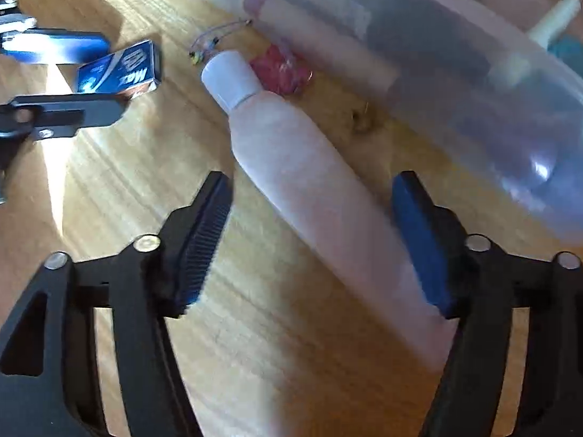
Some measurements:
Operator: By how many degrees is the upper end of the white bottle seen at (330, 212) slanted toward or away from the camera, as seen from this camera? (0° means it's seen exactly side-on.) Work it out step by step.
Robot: Ends: upper (216, 54); lower (451, 358)
Axis, lower to upper (right, down, forward): x=-0.58, y=-0.81, z=0.07
Result: Away by 1 degree
